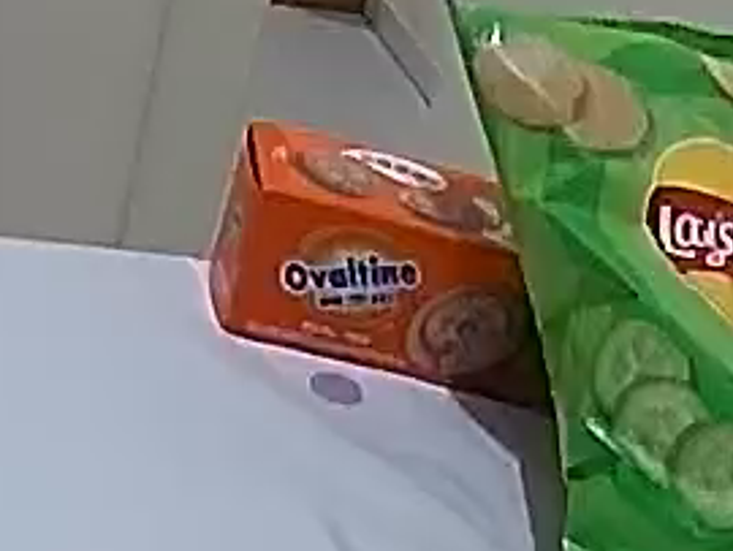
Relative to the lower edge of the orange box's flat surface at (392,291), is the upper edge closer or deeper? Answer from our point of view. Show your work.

Normal (right, down, forward): (0.09, 0.53, -0.85)
Result: Closer

